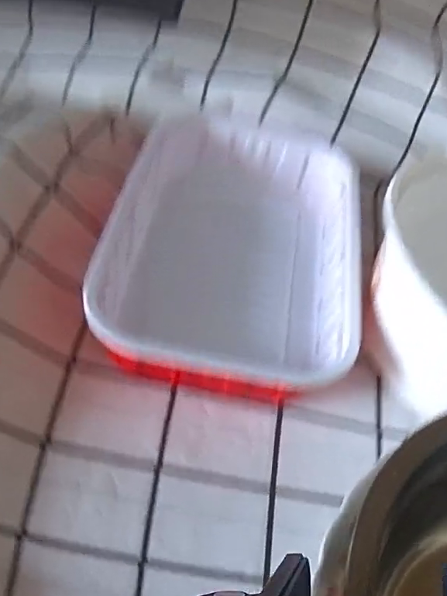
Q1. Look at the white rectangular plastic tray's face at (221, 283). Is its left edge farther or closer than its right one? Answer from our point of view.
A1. closer

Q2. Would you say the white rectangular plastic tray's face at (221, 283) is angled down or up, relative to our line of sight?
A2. up

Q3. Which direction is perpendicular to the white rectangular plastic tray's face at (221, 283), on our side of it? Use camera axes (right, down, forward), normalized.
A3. (0.20, -0.64, -0.74)

